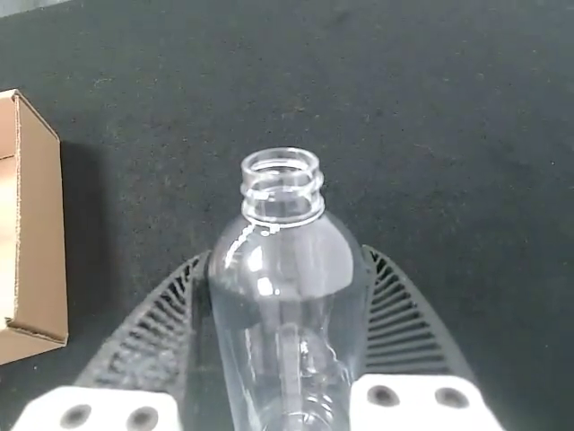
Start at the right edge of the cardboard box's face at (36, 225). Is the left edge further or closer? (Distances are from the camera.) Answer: closer
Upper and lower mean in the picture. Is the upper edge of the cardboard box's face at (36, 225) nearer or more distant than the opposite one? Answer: more distant
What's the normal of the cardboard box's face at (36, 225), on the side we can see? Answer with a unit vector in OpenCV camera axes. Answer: (0.95, -0.28, 0.10)
